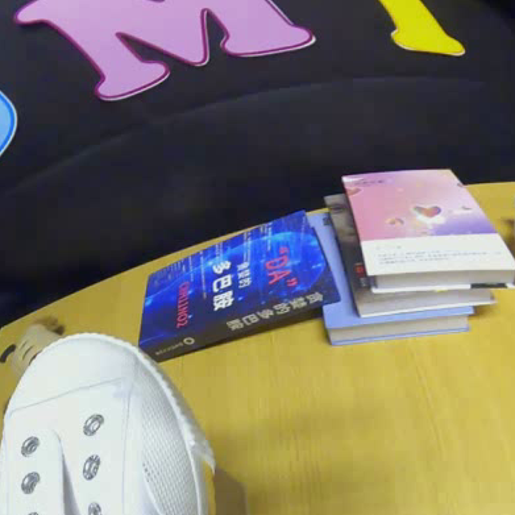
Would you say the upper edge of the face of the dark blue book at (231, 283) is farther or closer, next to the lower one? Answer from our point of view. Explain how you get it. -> Normal (right, down, forward): [-0.46, -0.70, -0.55]
Result: farther
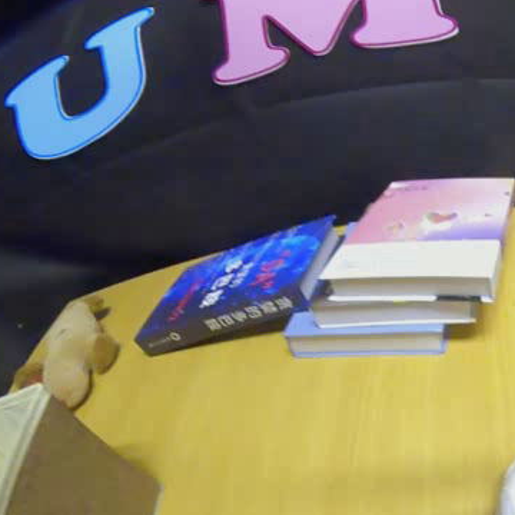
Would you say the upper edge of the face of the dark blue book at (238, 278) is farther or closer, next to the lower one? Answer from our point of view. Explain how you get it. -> Normal (right, down, forward): [-0.50, -0.79, -0.36]
Result: farther
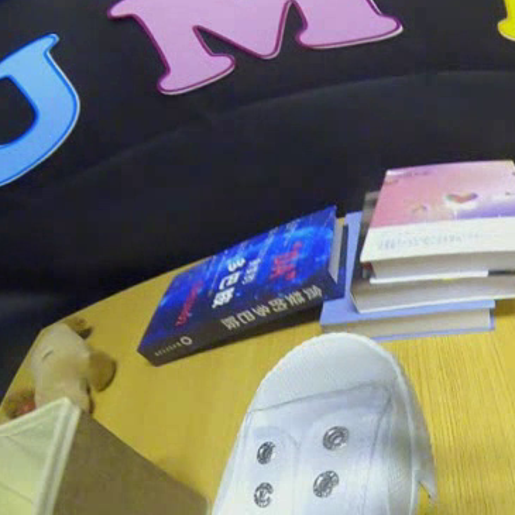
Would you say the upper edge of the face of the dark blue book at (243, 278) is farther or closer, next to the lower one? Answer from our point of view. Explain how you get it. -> Normal (right, down, forward): [-0.54, -0.75, -0.38]
Result: farther
